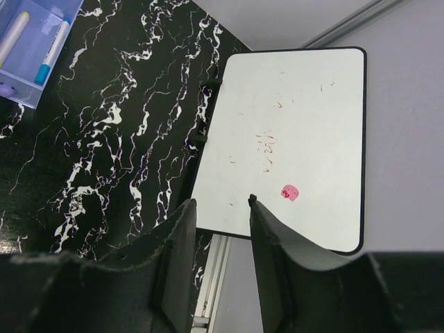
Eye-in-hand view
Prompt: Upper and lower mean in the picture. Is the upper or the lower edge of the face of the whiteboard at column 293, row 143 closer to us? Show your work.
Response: Normal (right, down, forward): [-0.28, -0.41, -0.87]
Result: Lower.

